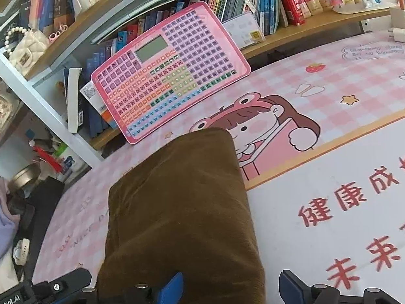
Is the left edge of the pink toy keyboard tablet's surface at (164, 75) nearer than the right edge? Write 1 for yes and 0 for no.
0
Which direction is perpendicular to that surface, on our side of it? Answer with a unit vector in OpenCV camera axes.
[-0.11, 0.15, -0.98]
